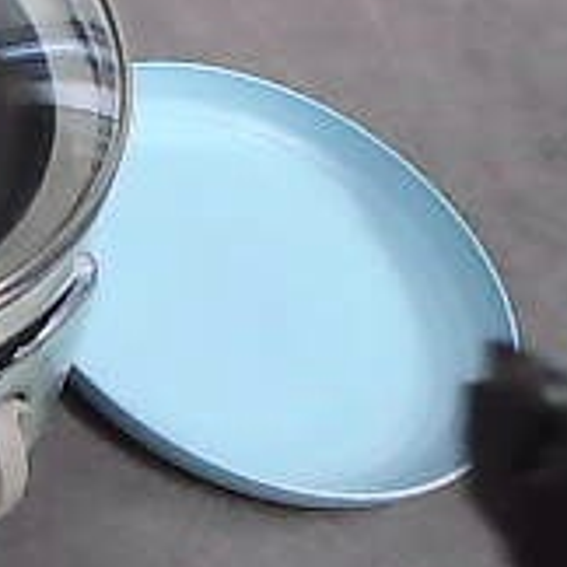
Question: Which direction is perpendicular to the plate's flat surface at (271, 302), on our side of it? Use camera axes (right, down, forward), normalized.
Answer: x=0.40, y=-0.63, z=-0.66

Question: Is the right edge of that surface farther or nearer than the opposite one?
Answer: Farther.

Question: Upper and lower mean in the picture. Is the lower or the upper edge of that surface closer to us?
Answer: Lower.

